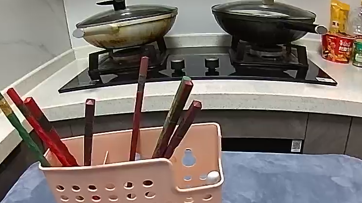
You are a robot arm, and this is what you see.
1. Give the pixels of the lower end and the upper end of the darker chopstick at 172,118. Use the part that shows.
156,159 and 189,77
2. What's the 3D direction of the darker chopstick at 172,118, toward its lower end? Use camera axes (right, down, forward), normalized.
x=-0.33, y=0.81, z=0.48
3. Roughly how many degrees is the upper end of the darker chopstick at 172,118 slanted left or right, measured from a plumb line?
Right by 23°
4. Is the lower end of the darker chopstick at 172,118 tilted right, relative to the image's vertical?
Nope
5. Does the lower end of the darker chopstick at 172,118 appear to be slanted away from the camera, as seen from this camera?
Yep
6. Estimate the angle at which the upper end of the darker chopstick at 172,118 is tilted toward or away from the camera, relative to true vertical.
Toward by 11°
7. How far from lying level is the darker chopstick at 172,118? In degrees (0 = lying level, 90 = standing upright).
65°
